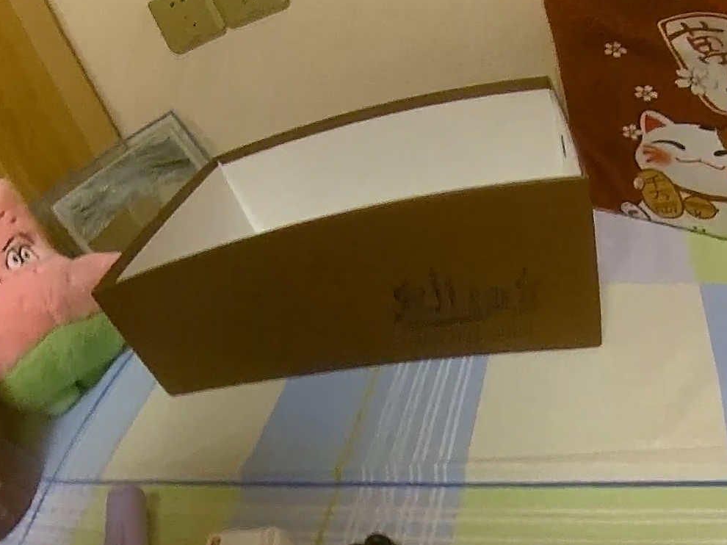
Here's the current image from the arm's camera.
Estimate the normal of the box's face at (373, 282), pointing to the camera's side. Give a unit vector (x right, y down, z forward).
[-0.18, 0.58, -0.79]
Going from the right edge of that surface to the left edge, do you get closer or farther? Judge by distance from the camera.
Farther.
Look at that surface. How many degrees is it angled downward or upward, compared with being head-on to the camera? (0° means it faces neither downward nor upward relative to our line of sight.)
37° down.
